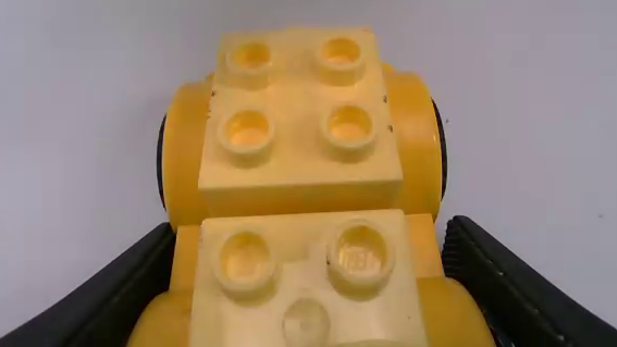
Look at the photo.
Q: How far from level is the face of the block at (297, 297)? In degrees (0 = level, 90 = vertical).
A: 2 deg
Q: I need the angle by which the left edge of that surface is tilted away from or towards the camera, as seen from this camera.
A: 0 deg
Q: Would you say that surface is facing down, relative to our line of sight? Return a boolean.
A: False
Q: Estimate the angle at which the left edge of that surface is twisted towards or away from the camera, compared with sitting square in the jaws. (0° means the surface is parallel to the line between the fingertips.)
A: 2 deg towards
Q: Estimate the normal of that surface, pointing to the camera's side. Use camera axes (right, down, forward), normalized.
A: x=0.01, y=-0.44, z=-0.90
